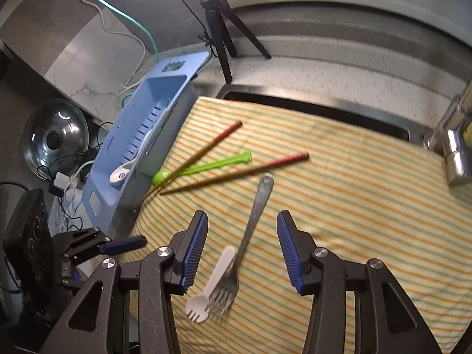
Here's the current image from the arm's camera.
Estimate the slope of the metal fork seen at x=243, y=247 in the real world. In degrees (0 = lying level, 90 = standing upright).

1°

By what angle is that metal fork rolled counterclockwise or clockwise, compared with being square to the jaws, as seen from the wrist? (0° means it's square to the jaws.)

Clockwise by 23°

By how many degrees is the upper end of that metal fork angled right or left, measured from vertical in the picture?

Right by 21°

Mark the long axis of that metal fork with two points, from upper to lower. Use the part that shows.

x=269, y=174 and x=213, y=318

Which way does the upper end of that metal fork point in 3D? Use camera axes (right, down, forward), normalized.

(0.35, -0.91, 0.21)

